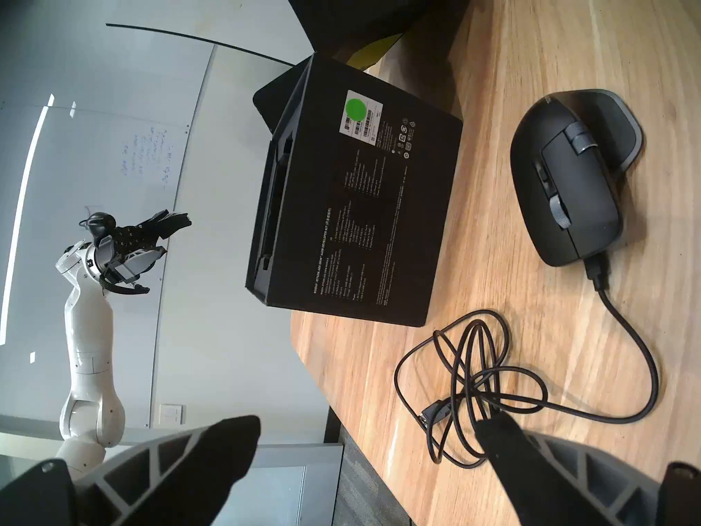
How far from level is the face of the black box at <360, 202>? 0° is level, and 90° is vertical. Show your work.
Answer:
Normal (right, down, forward): x=0.38, y=-0.01, z=-0.93
Up: x=-0.91, y=-0.20, z=-0.37
Result: 90 deg
